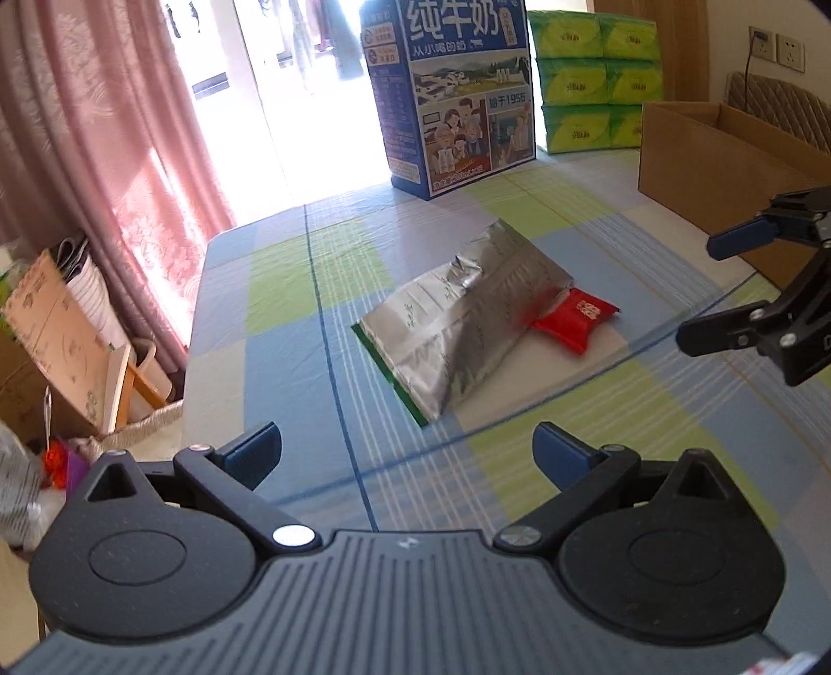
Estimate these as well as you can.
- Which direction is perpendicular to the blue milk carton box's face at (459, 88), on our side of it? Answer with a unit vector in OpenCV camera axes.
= (0.56, 0.52, -0.65)
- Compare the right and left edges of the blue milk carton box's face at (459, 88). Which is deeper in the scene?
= Right.
